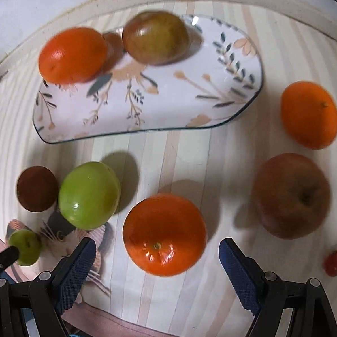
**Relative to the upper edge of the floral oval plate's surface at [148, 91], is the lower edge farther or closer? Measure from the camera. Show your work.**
Normal (right, down, forward): [-0.22, -0.14, -0.97]
Result: closer

